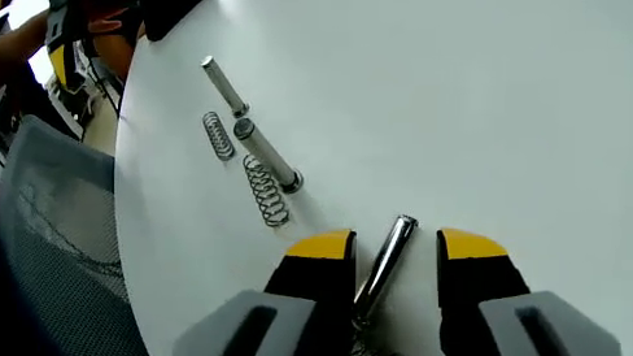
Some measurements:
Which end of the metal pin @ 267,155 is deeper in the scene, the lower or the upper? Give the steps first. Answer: Ends: lower 299,188; upper 237,120
Axis, upper to lower (right, down, forward): [0.36, 0.44, 0.82]
Result: lower
